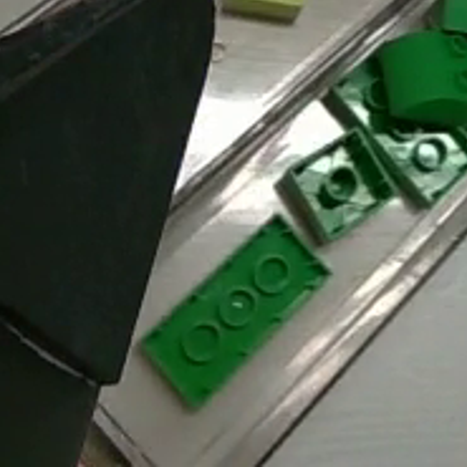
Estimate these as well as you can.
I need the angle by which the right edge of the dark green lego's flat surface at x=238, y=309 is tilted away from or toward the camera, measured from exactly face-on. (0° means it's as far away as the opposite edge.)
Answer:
7 deg away.
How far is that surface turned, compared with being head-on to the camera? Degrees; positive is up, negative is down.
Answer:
1
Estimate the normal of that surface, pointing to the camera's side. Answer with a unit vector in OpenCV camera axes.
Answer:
x=0.12, y=-0.08, z=-0.99
